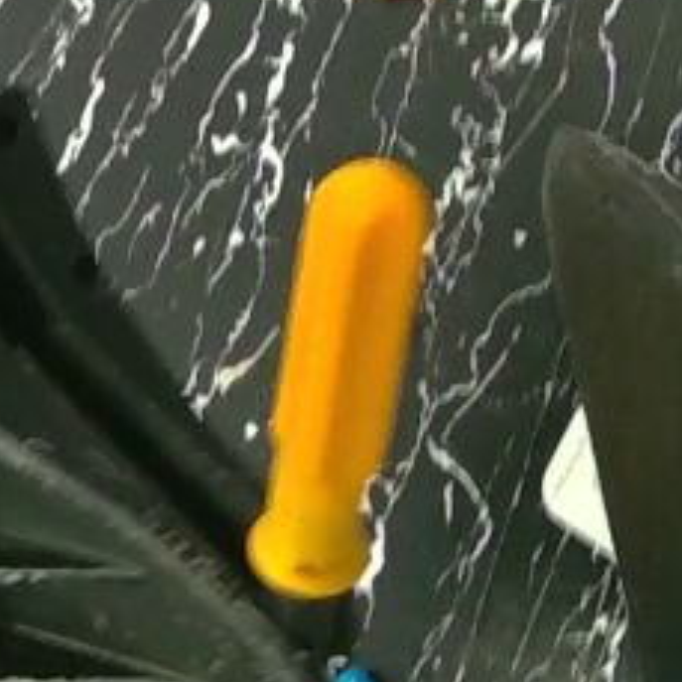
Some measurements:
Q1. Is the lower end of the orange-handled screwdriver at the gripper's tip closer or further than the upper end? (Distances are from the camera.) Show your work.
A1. Ends: lower (300, 599); upper (381, 160)
Axis, upper to lower (right, down, forward): [-0.16, 0.83, 0.53]
Result: further

